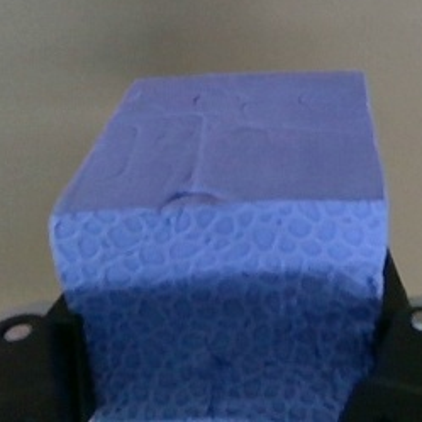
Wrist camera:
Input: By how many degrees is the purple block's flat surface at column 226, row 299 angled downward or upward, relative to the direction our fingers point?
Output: down by 6 deg
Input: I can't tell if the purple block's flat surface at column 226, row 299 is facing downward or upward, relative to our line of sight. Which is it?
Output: down
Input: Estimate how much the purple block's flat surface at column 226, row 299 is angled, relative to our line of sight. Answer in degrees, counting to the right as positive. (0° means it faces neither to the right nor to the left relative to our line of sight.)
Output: -10
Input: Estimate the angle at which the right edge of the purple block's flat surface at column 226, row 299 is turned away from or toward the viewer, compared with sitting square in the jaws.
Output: toward by 4 deg
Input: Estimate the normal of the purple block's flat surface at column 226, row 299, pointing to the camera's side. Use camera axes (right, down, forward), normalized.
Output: x=-0.17, y=0.48, z=-0.86
